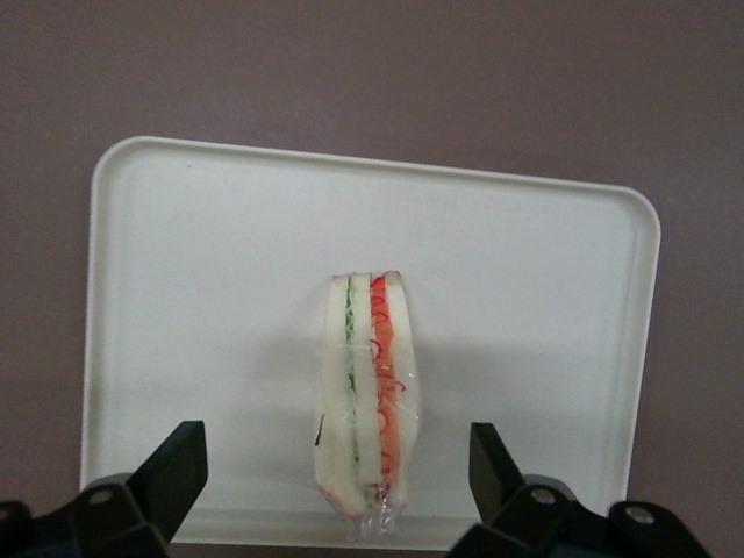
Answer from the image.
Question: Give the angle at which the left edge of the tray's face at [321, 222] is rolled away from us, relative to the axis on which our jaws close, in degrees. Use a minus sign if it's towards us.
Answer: -5

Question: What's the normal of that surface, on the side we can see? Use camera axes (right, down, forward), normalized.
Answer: (0.08, 0.06, -1.00)

